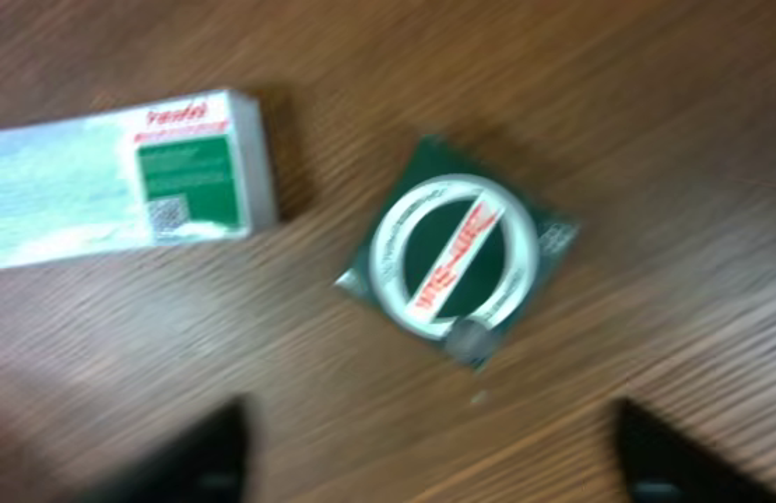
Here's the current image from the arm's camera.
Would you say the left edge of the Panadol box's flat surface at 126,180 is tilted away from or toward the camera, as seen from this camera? away
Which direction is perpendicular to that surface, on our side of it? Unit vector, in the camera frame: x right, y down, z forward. [-0.19, 0.12, -0.97]
